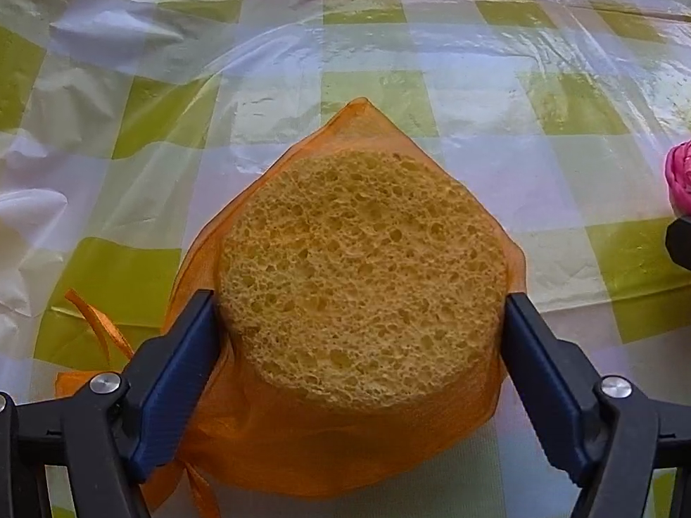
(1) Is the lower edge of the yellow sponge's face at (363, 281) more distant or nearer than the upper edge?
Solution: Nearer.
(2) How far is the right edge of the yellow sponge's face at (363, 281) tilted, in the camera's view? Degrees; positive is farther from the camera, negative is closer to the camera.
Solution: 4
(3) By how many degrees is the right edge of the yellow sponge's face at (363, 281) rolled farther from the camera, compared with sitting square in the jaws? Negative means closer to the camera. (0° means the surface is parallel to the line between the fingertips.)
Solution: 2
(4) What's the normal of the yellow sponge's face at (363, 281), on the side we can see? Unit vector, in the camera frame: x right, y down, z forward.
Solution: [0.03, -0.41, -0.91]
